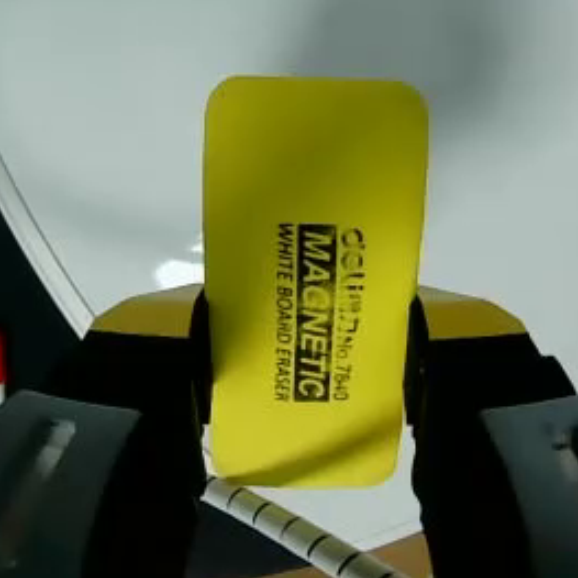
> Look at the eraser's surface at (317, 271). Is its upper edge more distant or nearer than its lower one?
Nearer.
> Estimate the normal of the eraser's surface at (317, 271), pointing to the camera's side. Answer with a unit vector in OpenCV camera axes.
(-0.01, 0.30, -0.95)
